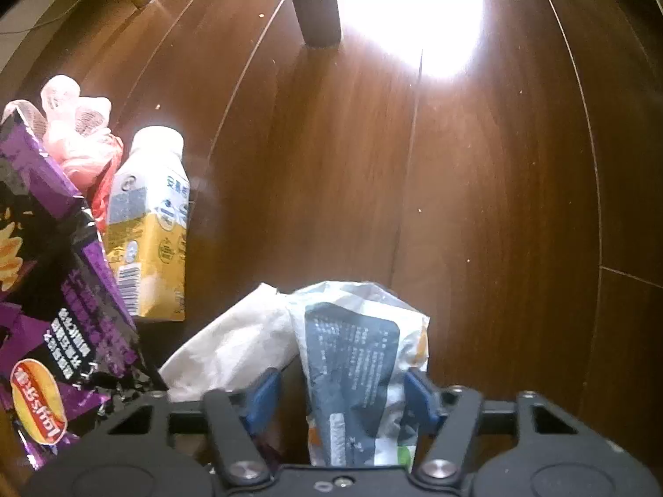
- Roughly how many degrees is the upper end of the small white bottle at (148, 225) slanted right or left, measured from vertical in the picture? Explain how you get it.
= Ends: upper (153, 126); lower (155, 324)
Result: 1° left.
